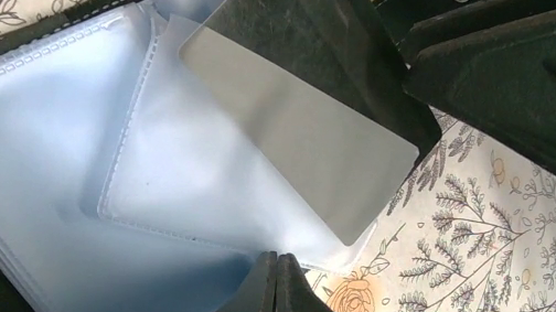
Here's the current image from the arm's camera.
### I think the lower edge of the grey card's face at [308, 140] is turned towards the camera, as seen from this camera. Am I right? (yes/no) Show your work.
Normal (right, down, forward): (0.35, 0.20, -0.92)
Result: No.

